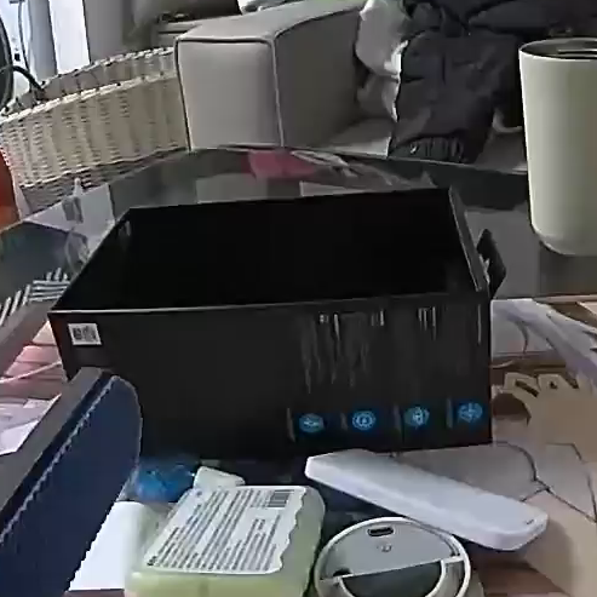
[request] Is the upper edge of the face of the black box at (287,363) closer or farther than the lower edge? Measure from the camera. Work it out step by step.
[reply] Normal (right, down, forward): x=-0.09, y=0.46, z=-0.88
Result: closer
